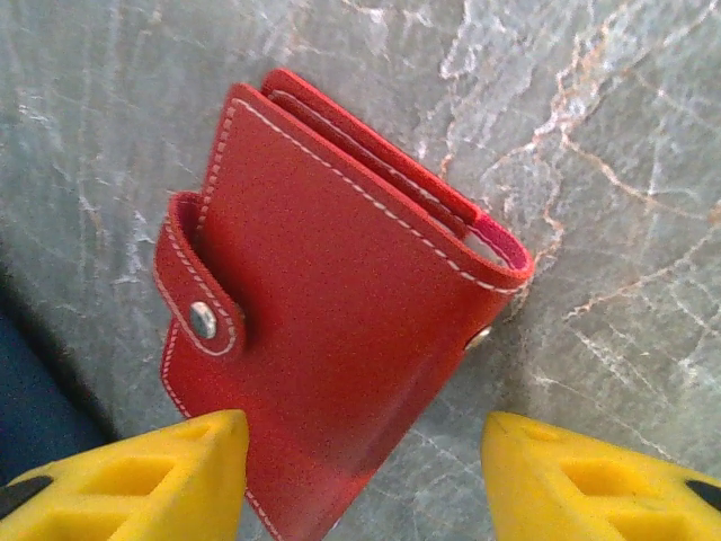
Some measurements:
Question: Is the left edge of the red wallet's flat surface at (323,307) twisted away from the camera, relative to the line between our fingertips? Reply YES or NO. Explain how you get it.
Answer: Normal (right, down, forward): (-0.56, 0.24, -0.79)
Line between the fingertips: (1.00, 0.00, -0.01)
Result: YES

